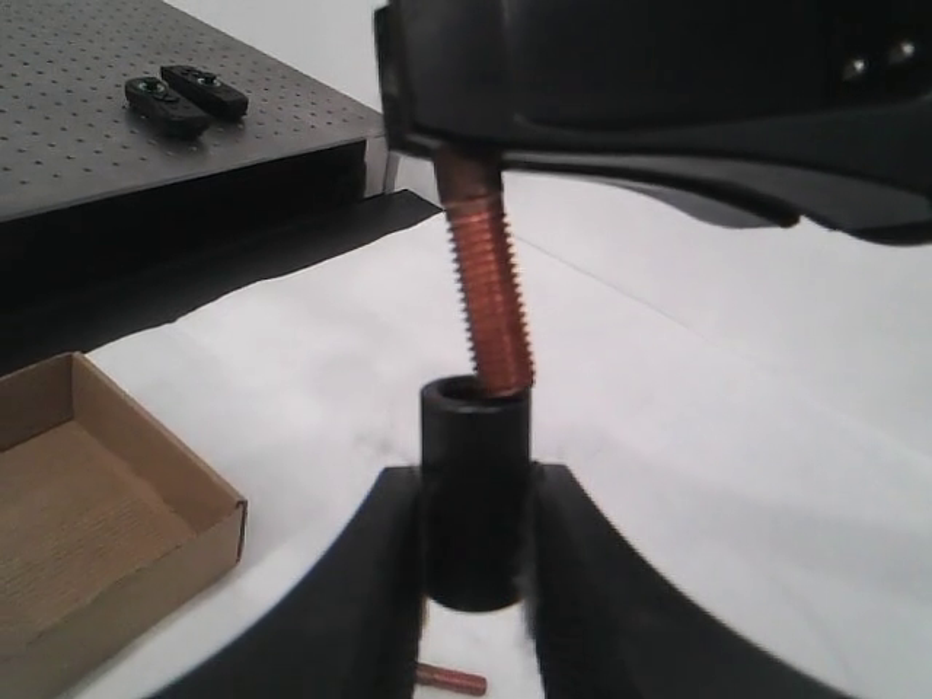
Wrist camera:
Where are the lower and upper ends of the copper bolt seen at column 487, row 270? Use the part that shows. column 512, row 394 and column 461, row 143
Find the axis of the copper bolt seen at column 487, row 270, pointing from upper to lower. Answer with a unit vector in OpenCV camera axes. (0.21, 0.95, 0.25)
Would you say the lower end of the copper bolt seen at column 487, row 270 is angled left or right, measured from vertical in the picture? right
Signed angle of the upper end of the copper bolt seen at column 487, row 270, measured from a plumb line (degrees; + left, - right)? 29
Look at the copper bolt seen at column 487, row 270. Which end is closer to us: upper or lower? the upper end
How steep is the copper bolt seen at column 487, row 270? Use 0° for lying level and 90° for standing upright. 57°
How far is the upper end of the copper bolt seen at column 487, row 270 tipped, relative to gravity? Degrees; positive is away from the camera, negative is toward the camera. 19
